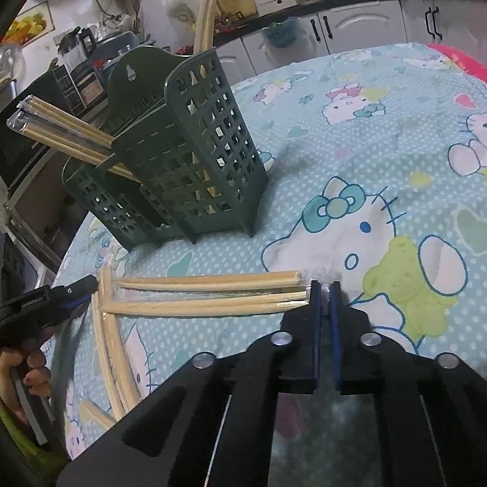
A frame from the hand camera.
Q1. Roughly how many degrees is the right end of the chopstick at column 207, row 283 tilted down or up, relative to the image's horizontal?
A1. 1 degree up

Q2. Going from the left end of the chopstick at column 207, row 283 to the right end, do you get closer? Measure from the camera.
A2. Yes

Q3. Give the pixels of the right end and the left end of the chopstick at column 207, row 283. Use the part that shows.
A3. column 300, row 278 and column 115, row 283

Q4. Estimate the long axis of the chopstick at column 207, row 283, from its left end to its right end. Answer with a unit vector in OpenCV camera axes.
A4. [0.84, -0.11, -0.53]

